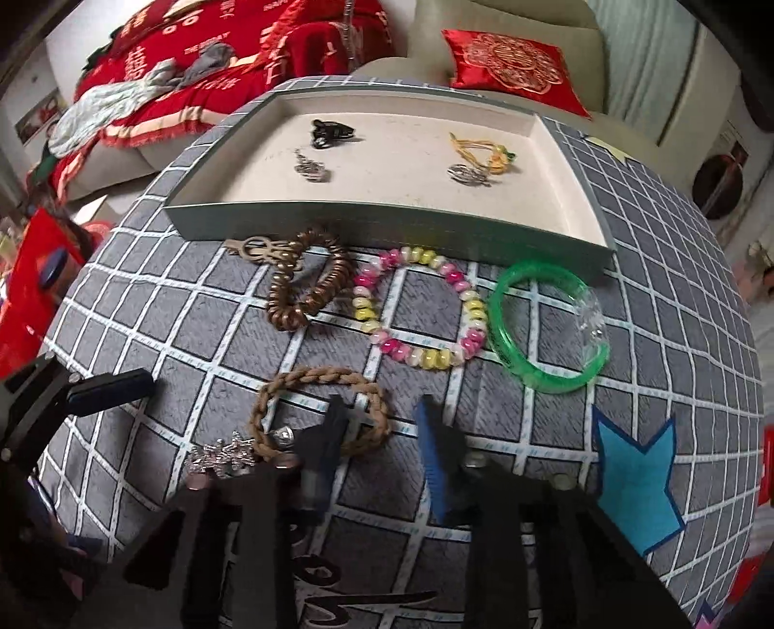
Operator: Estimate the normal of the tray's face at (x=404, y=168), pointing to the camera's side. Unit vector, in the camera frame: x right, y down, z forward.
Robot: [0.02, -0.48, -0.87]
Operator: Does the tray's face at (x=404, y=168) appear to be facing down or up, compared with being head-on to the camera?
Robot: Up
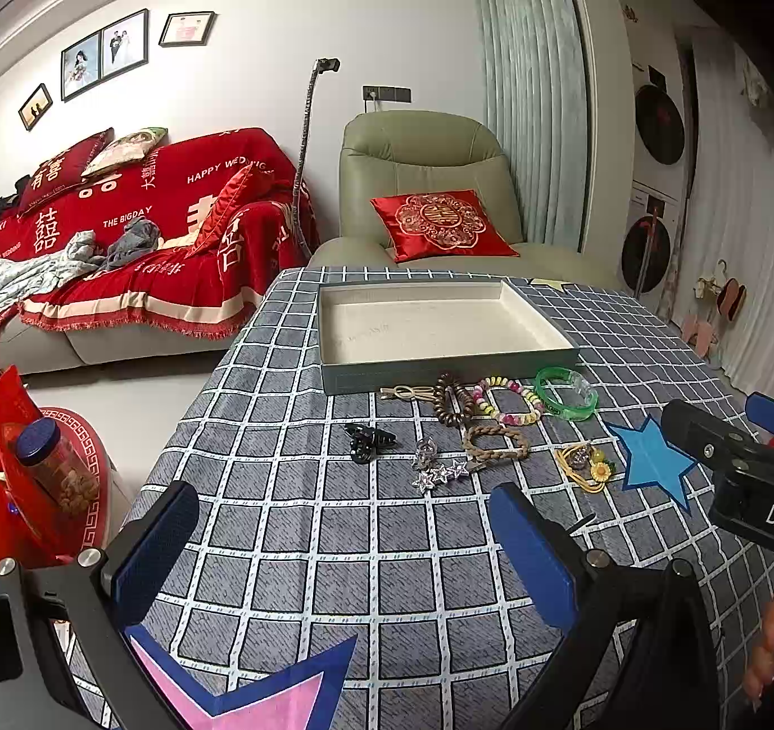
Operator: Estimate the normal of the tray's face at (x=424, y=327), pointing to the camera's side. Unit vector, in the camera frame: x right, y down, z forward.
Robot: [0.03, -0.83, -0.56]
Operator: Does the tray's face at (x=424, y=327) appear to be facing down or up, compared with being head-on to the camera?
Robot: Up
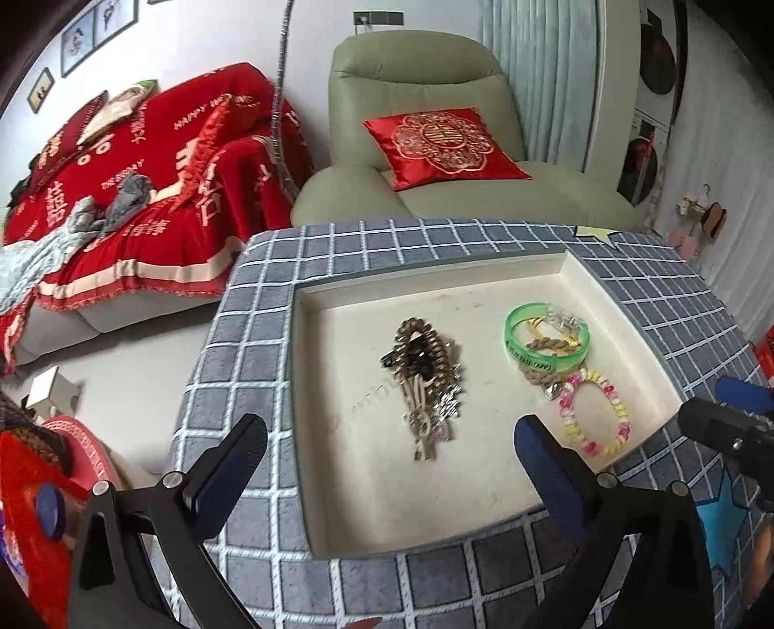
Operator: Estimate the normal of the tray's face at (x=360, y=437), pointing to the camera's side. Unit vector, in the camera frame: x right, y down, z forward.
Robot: [-0.04, -0.70, -0.71]
